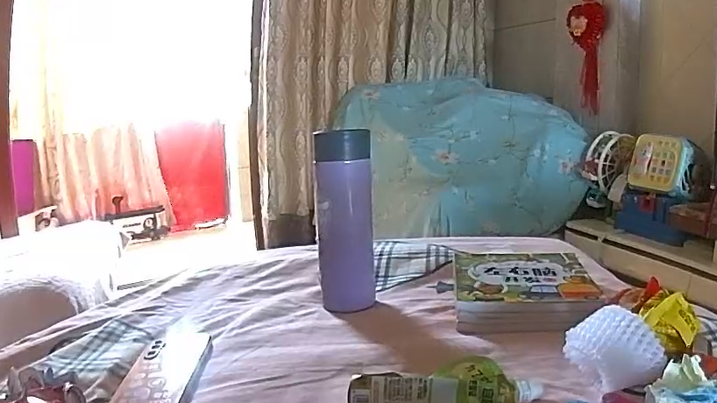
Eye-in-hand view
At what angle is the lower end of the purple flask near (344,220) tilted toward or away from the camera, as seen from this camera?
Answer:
7 degrees away from the camera
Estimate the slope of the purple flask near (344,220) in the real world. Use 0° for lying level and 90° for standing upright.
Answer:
85 degrees
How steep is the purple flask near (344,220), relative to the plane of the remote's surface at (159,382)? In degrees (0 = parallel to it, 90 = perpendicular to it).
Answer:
86 degrees
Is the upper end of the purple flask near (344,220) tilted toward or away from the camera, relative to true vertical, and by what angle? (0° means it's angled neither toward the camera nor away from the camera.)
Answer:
5 degrees away from the camera
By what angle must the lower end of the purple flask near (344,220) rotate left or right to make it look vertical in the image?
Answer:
Turn it 3 degrees left
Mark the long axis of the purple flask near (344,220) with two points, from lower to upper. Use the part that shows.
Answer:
(351,313) and (340,128)
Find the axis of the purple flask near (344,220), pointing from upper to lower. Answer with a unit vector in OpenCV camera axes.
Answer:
x=0.06, y=1.00, z=0.08
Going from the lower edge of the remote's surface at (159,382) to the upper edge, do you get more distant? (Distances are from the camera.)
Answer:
Yes
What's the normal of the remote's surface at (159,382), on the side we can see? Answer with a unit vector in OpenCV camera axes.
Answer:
x=-0.04, y=-0.99, z=-0.15
